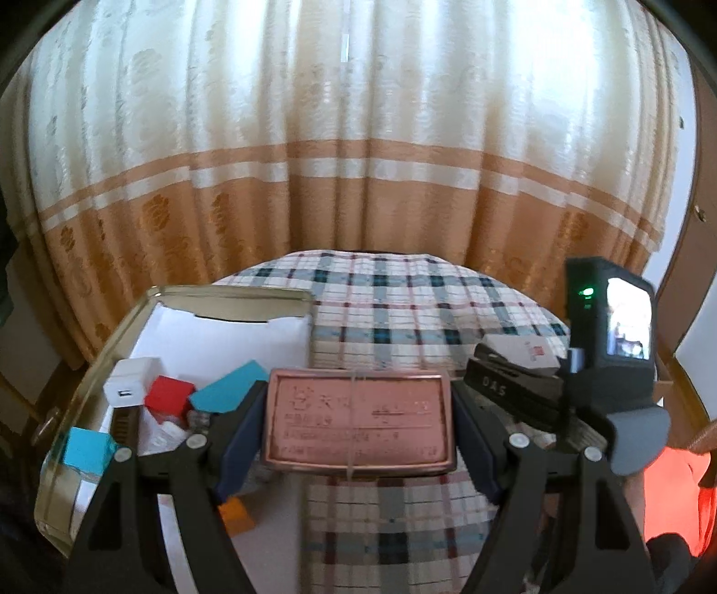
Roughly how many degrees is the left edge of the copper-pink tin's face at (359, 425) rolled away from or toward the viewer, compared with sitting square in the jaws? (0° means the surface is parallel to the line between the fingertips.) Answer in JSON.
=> {"direction": "away", "degrees": 3}
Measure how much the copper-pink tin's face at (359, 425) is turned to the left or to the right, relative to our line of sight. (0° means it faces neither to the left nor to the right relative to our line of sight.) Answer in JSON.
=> {"direction": "left", "degrees": 1}
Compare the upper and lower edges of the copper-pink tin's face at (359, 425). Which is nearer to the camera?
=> Lower
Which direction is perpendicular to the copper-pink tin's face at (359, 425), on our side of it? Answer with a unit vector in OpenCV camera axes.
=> x=-0.03, y=-0.66, z=-0.75
